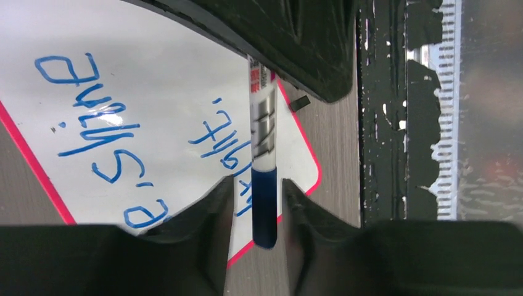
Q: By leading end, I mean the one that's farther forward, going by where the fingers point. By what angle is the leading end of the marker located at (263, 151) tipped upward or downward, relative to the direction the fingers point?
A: Upward by 66°.
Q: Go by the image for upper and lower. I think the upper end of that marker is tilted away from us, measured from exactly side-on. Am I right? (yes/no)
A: No.
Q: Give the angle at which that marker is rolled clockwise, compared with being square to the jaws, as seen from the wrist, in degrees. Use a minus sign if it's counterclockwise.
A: -1
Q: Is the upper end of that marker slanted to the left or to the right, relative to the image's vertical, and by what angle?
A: To the left by 1°.
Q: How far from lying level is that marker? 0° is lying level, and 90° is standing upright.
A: 18°.
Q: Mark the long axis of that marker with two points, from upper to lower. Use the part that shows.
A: (262, 56) and (265, 248)
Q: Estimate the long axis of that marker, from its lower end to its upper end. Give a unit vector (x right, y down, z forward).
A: x=-0.02, y=-0.90, z=-0.43
